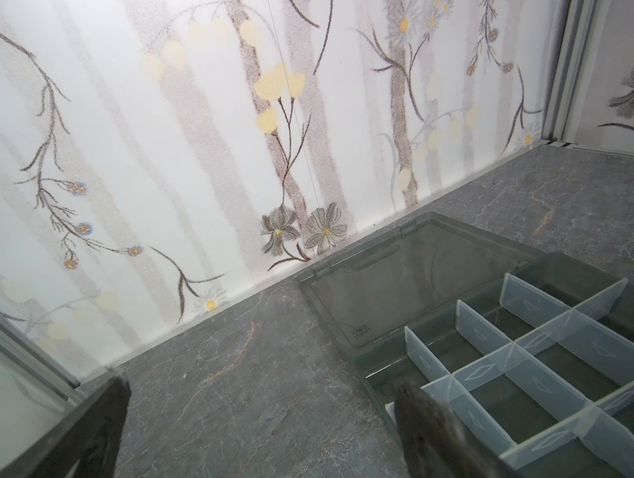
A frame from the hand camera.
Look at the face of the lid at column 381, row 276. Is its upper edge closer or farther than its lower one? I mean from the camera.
Farther
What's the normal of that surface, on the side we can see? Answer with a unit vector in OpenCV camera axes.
(-0.16, -0.80, -0.58)
